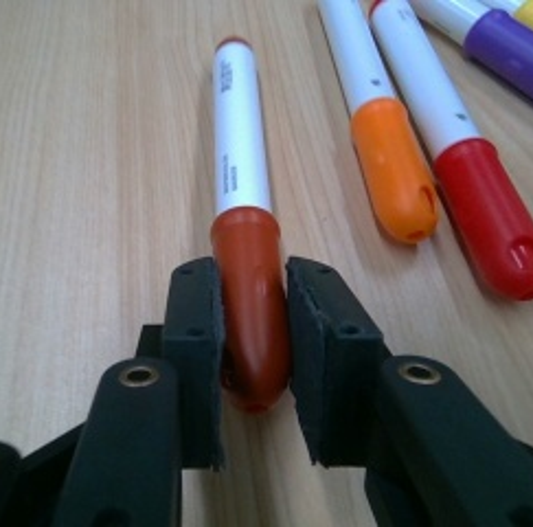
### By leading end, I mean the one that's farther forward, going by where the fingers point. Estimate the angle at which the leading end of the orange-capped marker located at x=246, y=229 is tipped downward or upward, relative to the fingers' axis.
Upward by 39 degrees

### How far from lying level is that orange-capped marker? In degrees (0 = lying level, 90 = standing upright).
1 degree

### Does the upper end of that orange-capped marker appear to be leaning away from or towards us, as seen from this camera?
Away from us

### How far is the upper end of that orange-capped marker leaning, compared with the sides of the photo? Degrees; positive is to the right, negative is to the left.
-6

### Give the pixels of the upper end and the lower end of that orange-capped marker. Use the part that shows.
x=228, y=38 and x=264, y=411

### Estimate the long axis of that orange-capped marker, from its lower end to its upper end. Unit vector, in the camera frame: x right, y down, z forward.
x=-0.10, y=-0.84, z=0.53

